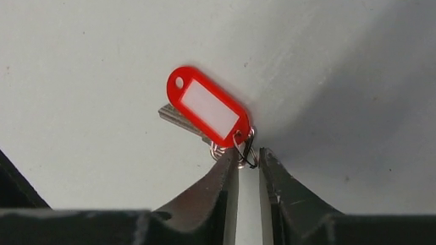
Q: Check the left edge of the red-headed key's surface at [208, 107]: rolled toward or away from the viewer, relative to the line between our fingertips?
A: away
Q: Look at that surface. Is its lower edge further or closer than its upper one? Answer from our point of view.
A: further
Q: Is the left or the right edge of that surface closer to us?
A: right
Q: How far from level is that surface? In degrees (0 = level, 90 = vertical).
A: 2°
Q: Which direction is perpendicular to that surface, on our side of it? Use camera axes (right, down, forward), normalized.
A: x=-0.49, y=0.18, z=-0.85
